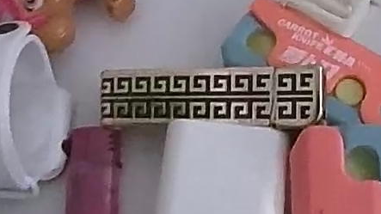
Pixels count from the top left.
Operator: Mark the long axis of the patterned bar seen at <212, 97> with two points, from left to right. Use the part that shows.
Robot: <99, 97> and <324, 97>
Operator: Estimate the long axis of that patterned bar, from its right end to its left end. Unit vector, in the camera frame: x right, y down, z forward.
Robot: (-0.94, 0.00, 0.33)
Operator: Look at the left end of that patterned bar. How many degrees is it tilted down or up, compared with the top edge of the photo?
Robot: 0°
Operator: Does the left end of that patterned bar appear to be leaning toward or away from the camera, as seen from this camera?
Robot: away from the camera
